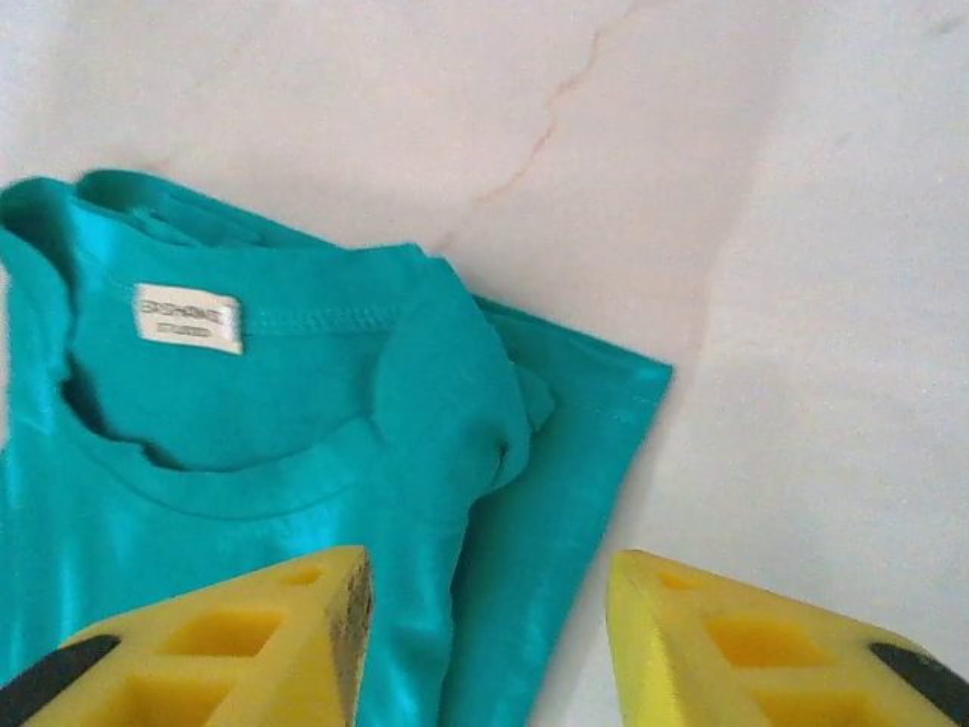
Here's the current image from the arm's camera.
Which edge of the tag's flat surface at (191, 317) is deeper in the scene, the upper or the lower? Lower.
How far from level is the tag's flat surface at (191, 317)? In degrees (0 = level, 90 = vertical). 16°.
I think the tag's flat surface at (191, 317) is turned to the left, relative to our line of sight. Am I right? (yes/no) Yes.
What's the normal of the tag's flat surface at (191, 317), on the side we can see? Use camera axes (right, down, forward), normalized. x=-0.38, y=0.20, z=-0.90
